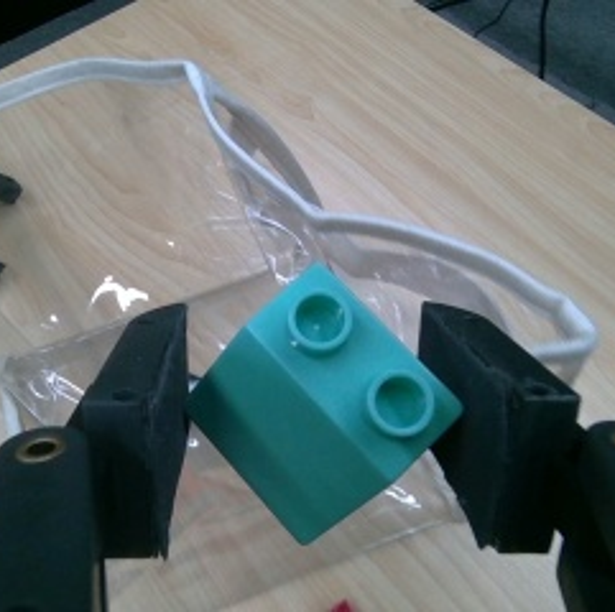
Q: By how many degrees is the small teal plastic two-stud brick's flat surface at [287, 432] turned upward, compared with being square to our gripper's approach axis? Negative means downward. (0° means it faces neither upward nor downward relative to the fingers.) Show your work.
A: Normal (right, down, forward): x=-0.35, y=0.25, z=-0.90
Fingers: x=-0.09, y=-0.31, z=0.95
Result: 2
